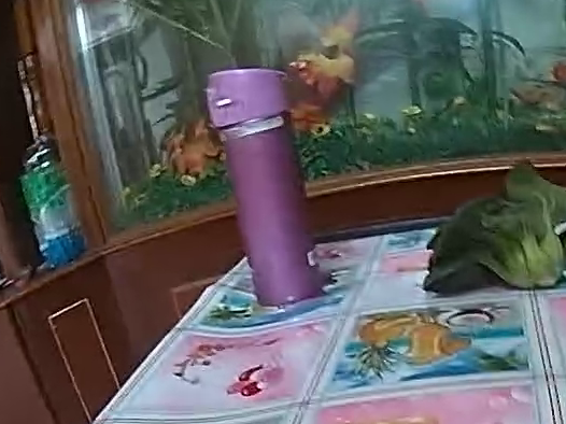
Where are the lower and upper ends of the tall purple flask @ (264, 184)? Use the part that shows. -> (287, 307) and (247, 63)
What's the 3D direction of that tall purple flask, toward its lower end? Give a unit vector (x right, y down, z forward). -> x=0.19, y=0.97, z=0.17
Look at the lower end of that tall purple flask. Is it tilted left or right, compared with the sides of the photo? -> Right
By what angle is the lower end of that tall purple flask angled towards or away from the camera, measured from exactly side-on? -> 7° away
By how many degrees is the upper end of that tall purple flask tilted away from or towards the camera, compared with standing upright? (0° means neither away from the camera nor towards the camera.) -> 1° towards
